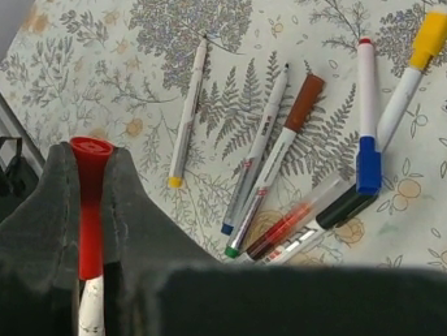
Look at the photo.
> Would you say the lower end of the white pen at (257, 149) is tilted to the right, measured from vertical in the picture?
nope
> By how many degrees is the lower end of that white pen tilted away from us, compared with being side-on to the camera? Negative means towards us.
-5
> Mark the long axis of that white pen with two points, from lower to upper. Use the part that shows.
(226, 234) and (287, 64)
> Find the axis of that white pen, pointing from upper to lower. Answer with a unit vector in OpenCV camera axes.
[-0.35, 0.94, -0.03]
